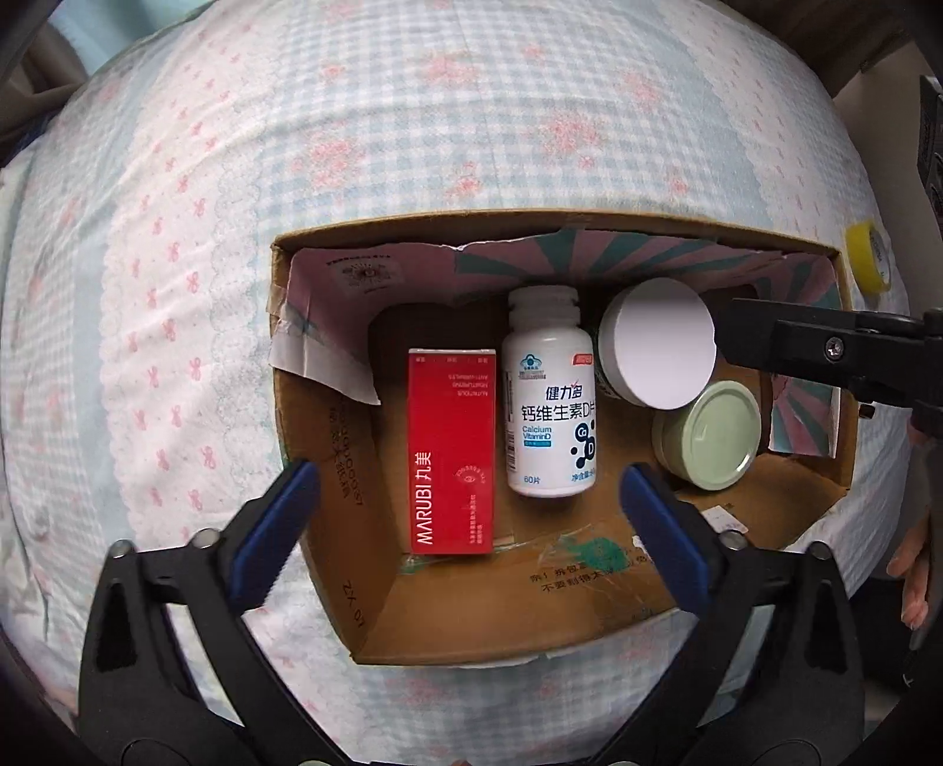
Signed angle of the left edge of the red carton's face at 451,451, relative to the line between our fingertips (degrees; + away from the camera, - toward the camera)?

-4

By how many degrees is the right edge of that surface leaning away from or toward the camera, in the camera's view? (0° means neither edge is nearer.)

away from the camera by 2 degrees

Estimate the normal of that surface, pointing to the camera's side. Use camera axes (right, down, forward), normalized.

[0.09, 0.01, -1.00]

